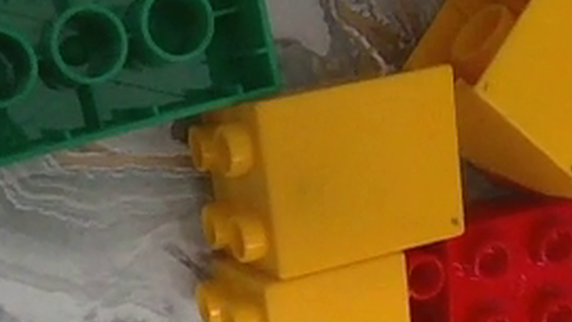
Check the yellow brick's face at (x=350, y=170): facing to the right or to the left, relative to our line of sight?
Right.
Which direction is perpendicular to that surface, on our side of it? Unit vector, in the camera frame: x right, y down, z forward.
(0.39, 0.06, -0.92)
